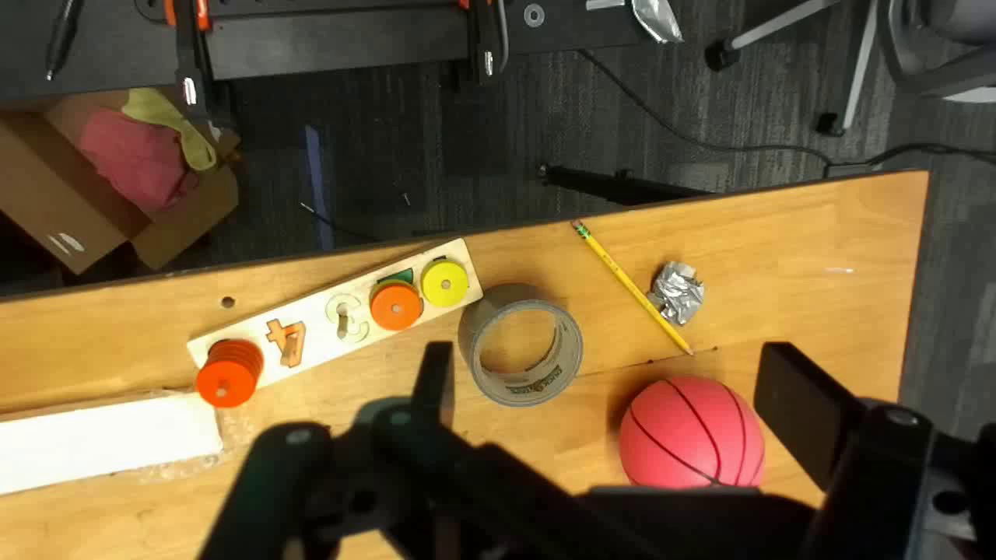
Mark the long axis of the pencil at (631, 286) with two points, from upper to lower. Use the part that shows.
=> (573, 220) and (692, 356)
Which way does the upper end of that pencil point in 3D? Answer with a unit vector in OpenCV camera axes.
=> (-0.66, -0.67, -0.32)
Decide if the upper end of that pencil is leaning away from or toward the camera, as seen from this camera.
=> toward
